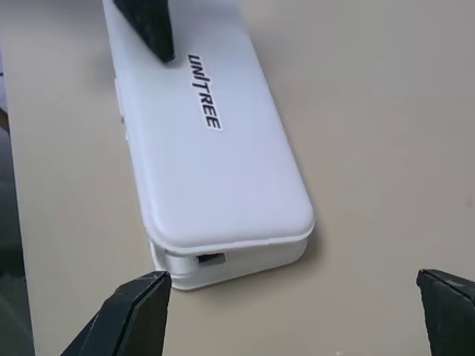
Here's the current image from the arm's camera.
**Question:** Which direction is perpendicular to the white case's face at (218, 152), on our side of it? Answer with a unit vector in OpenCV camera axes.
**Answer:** (0.25, -0.60, -0.76)

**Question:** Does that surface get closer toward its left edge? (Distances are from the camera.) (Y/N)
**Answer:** Y

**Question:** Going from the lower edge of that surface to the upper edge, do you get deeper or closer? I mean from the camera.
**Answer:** deeper

